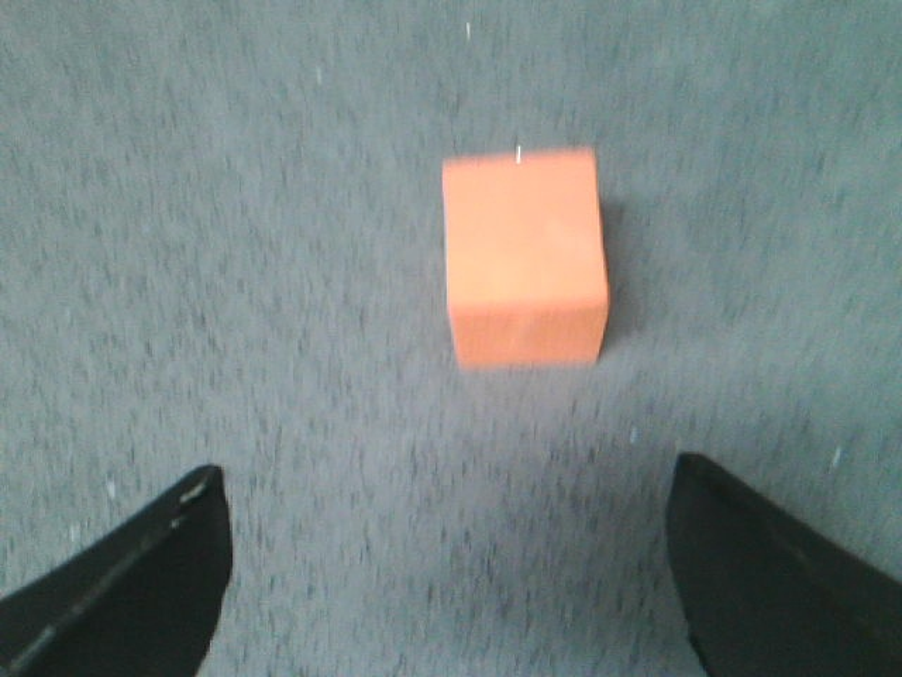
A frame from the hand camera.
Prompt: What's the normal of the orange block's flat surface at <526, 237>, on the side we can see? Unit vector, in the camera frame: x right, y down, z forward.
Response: x=-0.09, y=-0.39, z=-0.92

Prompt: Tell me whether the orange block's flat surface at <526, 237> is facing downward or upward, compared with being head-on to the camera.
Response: up

